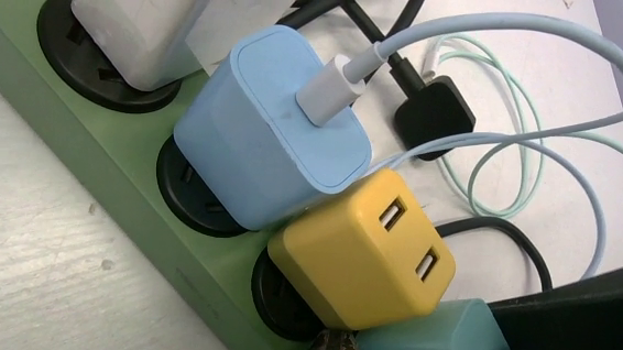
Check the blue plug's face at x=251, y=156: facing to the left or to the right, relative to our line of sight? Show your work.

Normal (right, down, forward): [-0.56, 0.45, -0.70]
Result: Left

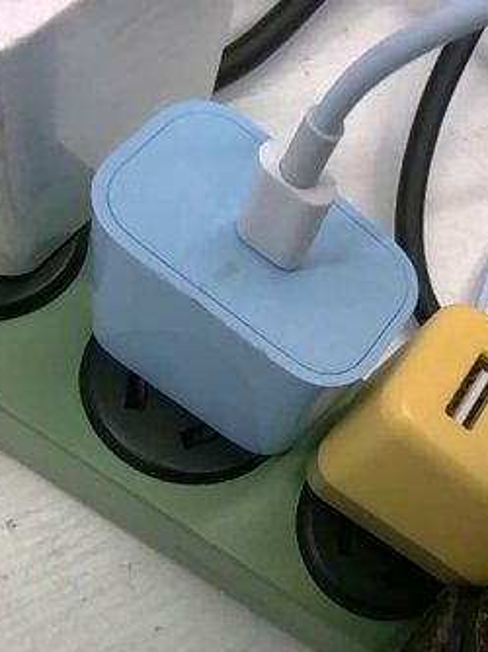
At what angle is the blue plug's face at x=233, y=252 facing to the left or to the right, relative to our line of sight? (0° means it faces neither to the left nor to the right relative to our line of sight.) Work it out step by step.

Normal (right, down, forward): [0.13, -0.38, -0.92]
Result: 8 degrees right

